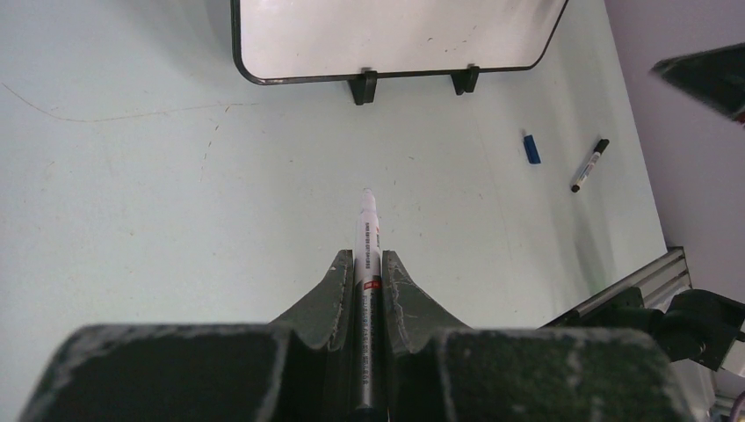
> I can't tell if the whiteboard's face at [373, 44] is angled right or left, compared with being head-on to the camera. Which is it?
right
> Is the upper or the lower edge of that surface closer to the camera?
the upper edge
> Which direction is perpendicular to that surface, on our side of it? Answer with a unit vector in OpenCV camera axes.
[0.55, 0.60, -0.58]
